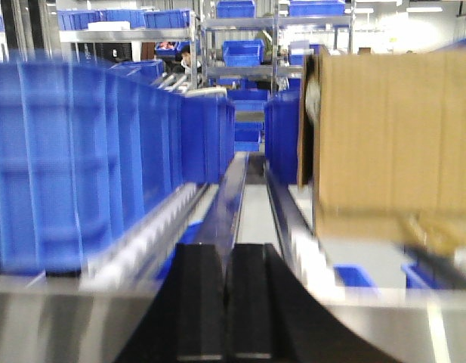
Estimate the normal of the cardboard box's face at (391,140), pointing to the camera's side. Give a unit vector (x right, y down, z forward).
[-0.03, 0.14, -0.99]

